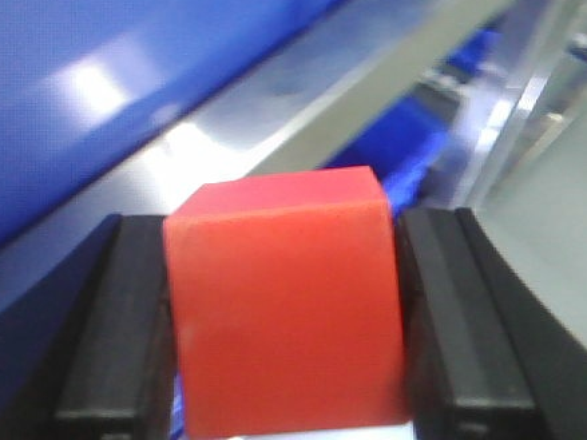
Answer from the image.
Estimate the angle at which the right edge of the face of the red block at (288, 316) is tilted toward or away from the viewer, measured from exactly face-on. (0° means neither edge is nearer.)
away by 3 deg
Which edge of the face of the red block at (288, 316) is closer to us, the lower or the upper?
upper
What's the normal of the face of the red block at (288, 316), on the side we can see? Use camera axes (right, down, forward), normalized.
(0.06, 0.22, -0.97)
